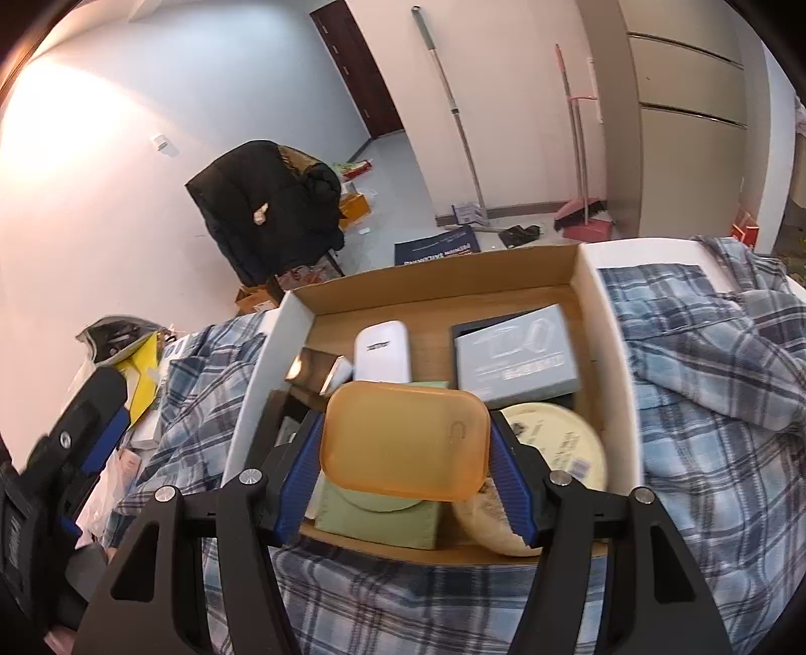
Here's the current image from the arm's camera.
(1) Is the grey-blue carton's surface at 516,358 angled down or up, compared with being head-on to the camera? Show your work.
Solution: Normal (right, down, forward): (-0.55, -0.52, -0.66)
Result: Up.
